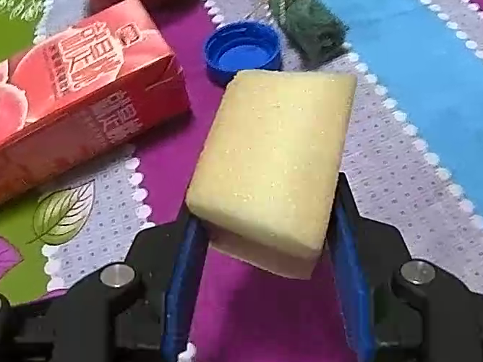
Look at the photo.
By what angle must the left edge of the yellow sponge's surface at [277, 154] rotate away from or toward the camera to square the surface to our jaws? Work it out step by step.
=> Normal (right, down, forward): x=-0.07, y=-0.39, z=-0.92
Line between the fingertips: x=1.00, y=0.01, z=-0.05
Result: turn it toward the camera by 2 degrees
